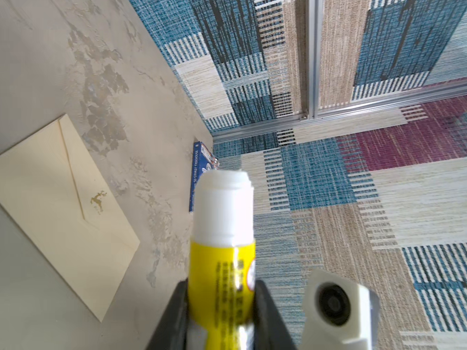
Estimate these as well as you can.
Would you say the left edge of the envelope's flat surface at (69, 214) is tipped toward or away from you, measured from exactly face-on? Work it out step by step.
Normal (right, down, forward): [0.96, -0.14, -0.22]
Result: toward
